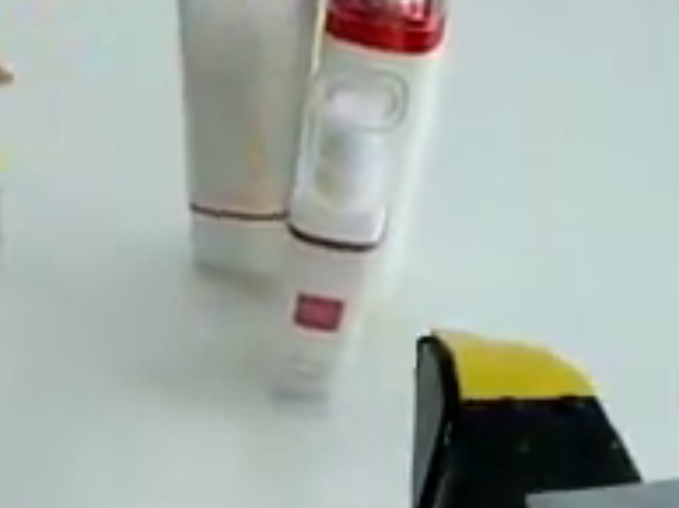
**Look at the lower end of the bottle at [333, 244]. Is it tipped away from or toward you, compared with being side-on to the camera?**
Away from me.

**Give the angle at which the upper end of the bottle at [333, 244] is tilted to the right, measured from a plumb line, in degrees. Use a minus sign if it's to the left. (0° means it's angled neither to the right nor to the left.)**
-1

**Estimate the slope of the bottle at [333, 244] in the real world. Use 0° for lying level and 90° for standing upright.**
84 degrees.

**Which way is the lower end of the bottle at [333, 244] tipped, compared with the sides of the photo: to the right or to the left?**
To the left.

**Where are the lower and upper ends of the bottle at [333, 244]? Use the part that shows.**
[301, 399] and [354, 86]

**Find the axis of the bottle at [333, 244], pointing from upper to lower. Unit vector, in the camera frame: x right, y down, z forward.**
[-0.12, 0.76, 0.63]

